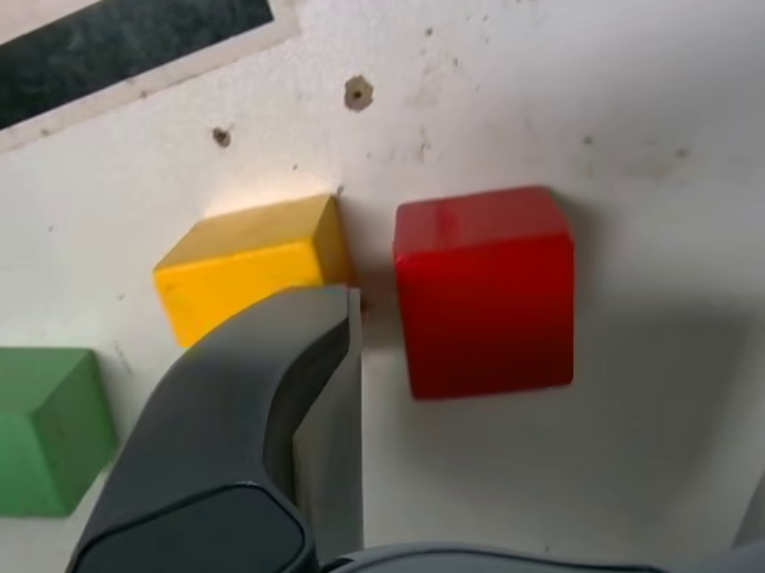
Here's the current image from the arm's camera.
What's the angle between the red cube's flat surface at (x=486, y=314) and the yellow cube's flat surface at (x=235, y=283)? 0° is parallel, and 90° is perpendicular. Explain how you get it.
Normal (right, down, forward): x=-0.04, y=0.38, z=-0.92
Other normal: x=-0.04, y=0.36, z=-0.93
Result: 1 degree.
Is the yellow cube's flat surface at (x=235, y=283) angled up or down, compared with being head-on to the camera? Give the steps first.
Normal (right, down, forward): x=-0.04, y=0.36, z=-0.93
Result: Down.
